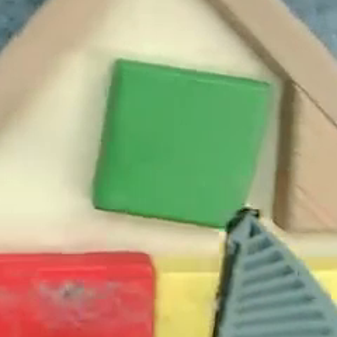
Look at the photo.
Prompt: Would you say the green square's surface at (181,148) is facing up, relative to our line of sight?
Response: no

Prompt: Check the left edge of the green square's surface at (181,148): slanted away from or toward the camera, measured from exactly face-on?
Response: toward

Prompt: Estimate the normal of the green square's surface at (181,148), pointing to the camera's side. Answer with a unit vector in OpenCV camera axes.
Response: x=0.20, y=0.25, z=-0.95

